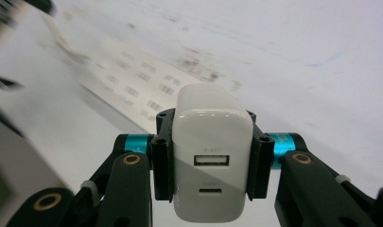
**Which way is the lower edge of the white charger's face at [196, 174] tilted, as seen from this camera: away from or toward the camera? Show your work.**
Normal (right, down, forward): (0.03, 0.31, -0.95)
Result: away

